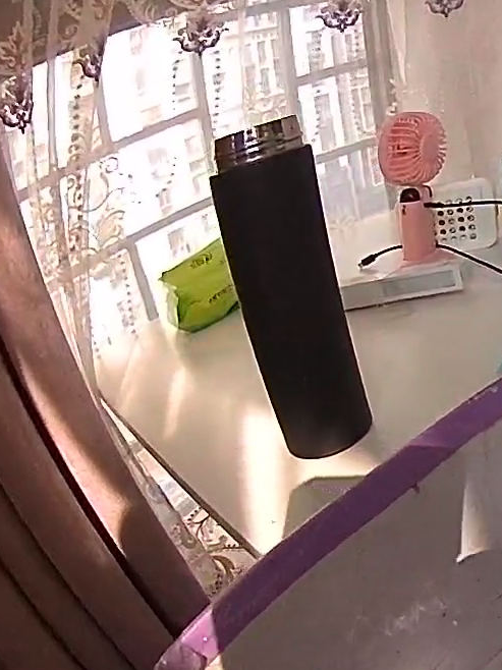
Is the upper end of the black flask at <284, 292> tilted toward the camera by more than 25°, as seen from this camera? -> No.
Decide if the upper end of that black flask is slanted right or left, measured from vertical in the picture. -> Left.
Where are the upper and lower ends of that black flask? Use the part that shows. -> <249, 127> and <334, 454>
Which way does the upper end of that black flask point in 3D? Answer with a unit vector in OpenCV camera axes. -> x=-0.33, y=-0.91, z=-0.26
